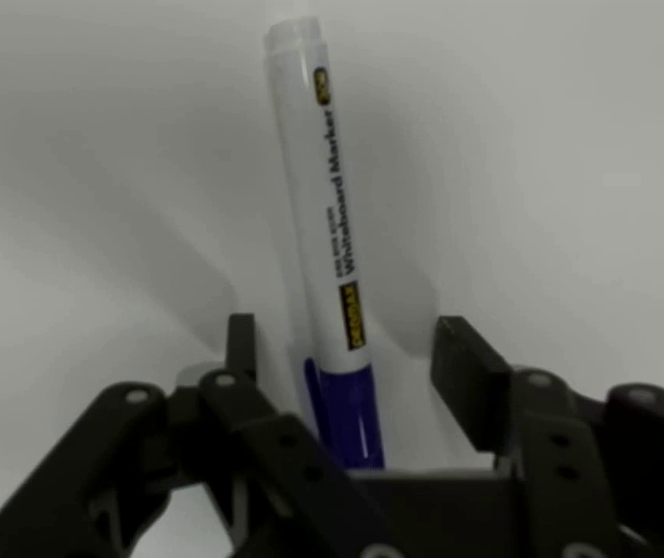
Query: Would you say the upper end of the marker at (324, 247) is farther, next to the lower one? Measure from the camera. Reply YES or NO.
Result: NO
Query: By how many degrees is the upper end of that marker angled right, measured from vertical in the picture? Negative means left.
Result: -8
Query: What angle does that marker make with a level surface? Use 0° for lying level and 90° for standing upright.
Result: 4 degrees.
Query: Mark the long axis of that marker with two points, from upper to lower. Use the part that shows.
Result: (291, 18) and (357, 470)
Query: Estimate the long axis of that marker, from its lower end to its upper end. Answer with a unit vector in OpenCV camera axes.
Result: (-0.14, -0.97, -0.20)
